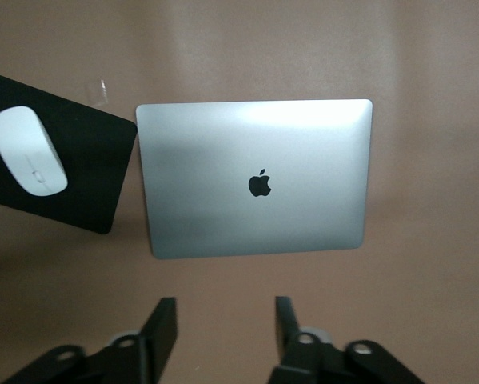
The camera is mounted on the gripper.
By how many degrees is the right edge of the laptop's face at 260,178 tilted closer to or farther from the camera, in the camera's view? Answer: farther by 7 degrees
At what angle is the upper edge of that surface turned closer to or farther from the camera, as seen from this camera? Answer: closer by 12 degrees
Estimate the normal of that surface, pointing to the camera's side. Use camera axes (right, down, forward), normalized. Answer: x=0.05, y=0.25, z=-0.97
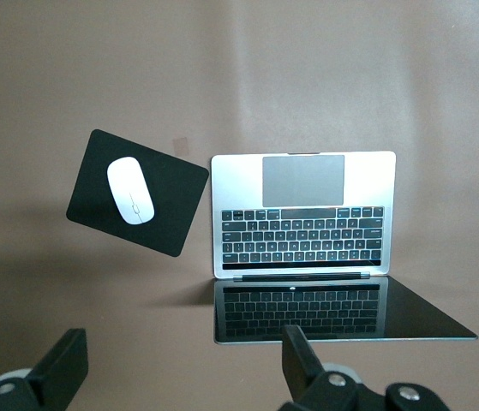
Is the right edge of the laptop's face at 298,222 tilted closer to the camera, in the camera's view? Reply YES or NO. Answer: NO
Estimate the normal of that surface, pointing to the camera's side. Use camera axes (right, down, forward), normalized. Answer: x=0.08, y=0.13, z=-0.99
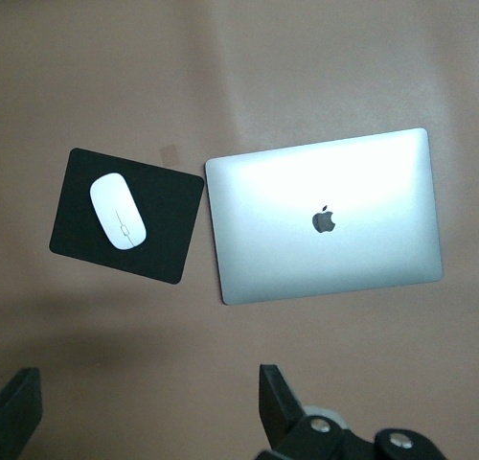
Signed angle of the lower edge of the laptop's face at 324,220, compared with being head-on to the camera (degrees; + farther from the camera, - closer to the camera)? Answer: 1
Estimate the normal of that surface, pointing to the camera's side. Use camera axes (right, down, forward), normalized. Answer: x=0.06, y=0.04, z=-1.00
